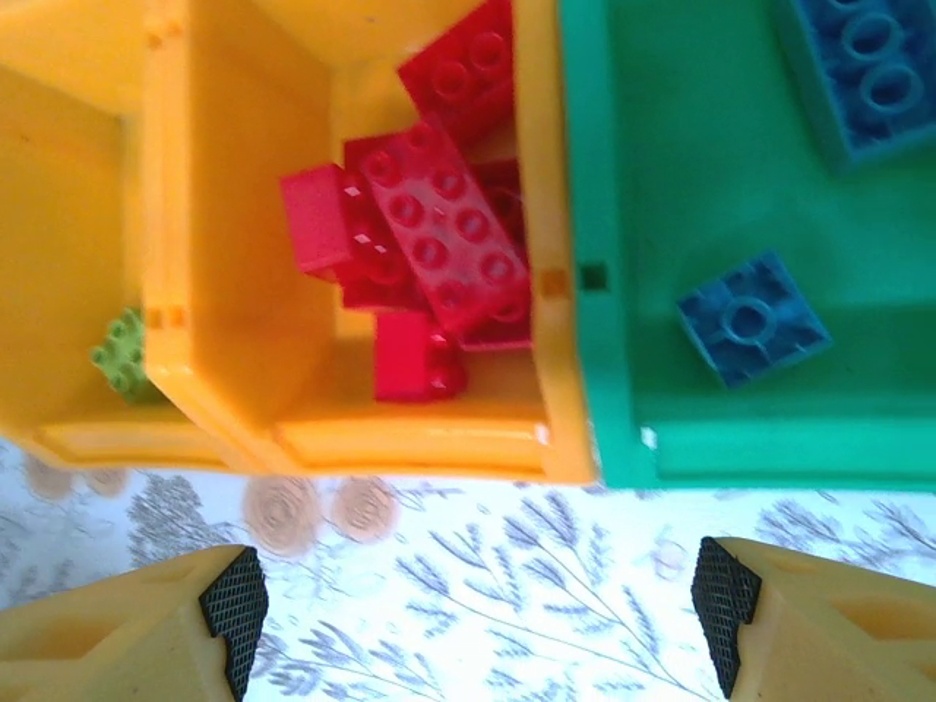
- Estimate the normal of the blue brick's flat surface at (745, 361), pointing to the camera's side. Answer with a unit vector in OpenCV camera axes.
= x=-0.34, y=0.07, z=-0.94
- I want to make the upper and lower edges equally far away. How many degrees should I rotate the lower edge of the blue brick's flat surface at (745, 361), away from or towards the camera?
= Turn it towards the camera by 5°.
